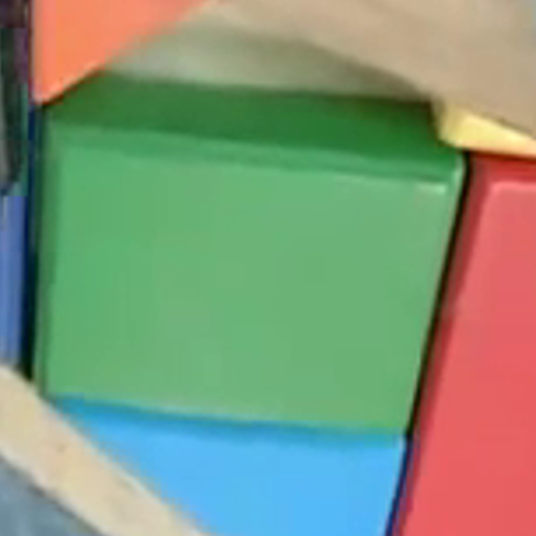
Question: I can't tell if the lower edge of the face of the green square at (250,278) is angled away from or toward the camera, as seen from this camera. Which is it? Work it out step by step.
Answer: Normal (right, down, forward): x=0.01, y=0.71, z=-0.70
Result: Away.

